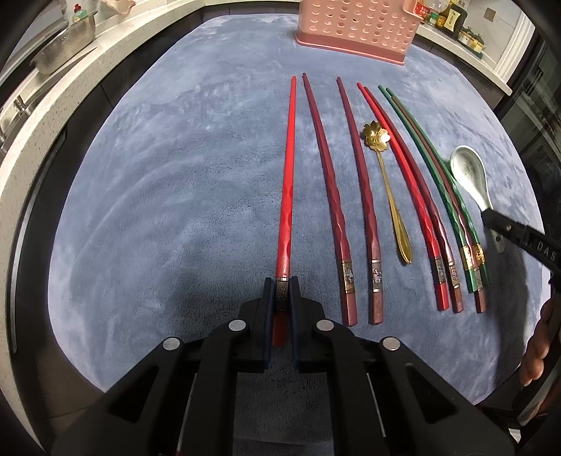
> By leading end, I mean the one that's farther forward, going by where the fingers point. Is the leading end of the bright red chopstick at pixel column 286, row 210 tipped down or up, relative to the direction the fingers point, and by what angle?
Up by 54 degrees.
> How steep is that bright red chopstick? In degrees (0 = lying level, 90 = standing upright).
0 degrees.
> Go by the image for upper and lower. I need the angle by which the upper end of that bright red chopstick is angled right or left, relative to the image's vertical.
Right by 3 degrees.
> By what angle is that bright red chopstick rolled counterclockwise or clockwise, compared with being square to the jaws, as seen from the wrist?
Clockwise by 4 degrees.
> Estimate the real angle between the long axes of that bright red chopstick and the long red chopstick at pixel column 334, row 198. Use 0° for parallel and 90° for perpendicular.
7 degrees.
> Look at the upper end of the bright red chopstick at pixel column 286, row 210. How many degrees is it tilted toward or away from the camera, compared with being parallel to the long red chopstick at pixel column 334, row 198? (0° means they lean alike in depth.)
0 degrees.
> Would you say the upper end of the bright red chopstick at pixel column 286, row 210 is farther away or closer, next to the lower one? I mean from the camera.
Farther away.
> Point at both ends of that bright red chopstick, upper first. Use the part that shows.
column 293, row 75 and column 278, row 346
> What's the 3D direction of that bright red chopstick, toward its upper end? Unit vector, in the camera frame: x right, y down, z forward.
x=0.06, y=-0.94, z=0.34
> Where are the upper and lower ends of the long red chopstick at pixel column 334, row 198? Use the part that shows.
column 303, row 73 and column 350, row 326
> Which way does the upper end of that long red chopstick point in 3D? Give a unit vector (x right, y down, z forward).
x=-0.06, y=-0.94, z=0.34
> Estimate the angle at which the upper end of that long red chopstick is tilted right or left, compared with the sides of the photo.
Left by 11 degrees.
